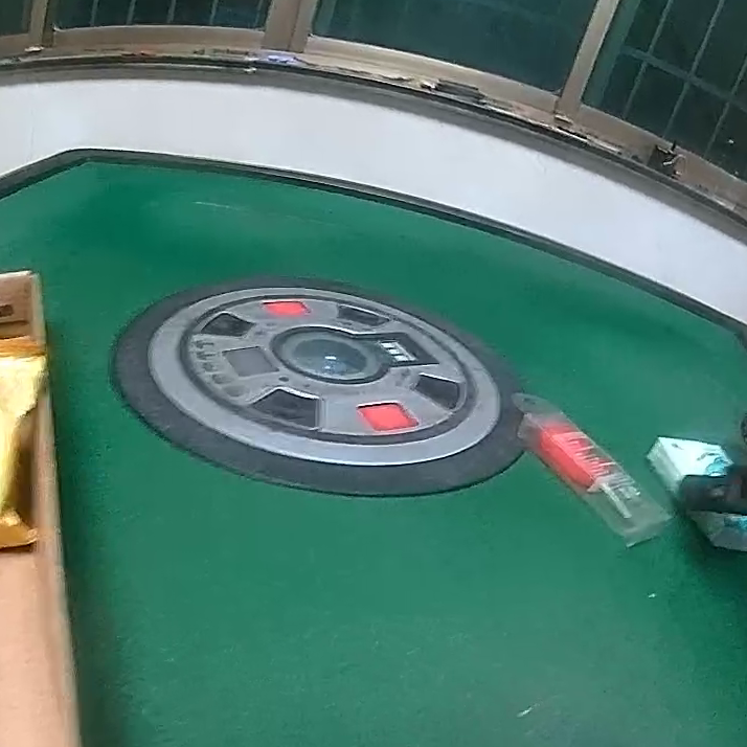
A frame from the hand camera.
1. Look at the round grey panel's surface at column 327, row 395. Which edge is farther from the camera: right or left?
right
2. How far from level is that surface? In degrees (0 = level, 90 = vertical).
0°
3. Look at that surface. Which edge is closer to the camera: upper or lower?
lower
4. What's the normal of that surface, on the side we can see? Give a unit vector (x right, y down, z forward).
[0.22, -0.85, -0.47]
